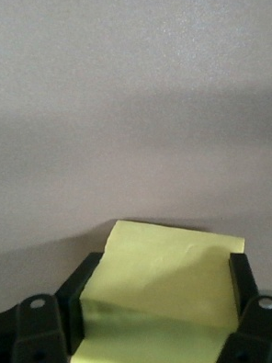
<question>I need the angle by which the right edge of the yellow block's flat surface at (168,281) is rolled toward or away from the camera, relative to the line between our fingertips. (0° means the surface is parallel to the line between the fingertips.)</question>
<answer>7 degrees away.</answer>
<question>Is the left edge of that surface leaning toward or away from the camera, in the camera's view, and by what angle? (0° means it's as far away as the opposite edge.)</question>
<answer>6 degrees toward.</answer>
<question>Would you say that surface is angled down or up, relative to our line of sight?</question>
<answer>Up.</answer>
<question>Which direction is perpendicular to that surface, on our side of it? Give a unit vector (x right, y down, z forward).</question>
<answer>[0.04, -0.90, -0.43]</answer>
